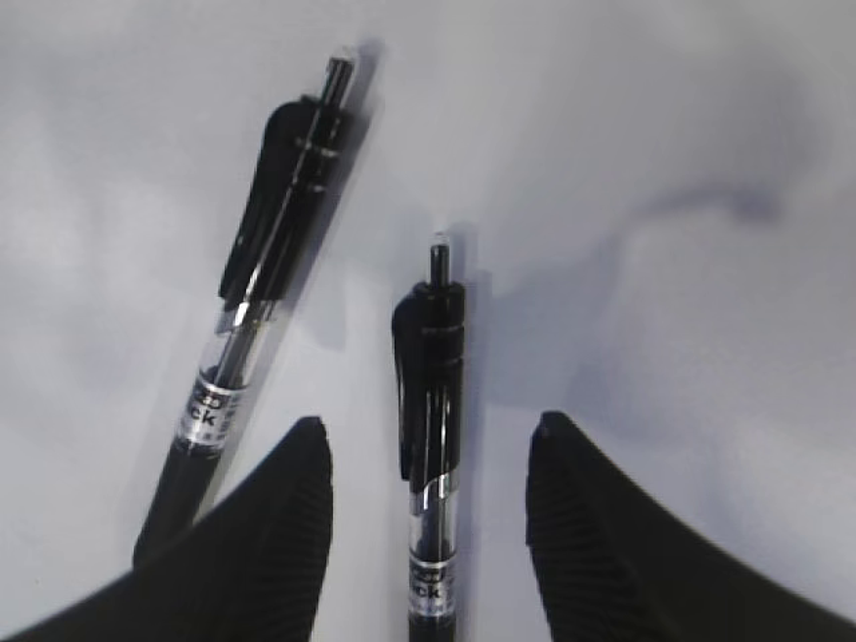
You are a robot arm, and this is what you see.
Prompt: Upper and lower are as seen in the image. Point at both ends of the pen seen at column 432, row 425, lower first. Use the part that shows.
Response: column 435, row 641 and column 429, row 236

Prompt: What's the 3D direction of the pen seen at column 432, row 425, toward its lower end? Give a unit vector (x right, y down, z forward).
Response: (0.02, 0.95, 0.32)

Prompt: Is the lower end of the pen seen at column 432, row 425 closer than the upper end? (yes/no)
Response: no

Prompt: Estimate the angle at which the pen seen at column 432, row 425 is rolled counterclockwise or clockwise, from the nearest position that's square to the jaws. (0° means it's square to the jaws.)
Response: counterclockwise by 1°

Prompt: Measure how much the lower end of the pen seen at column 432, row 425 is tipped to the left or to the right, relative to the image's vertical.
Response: to the right by 1°

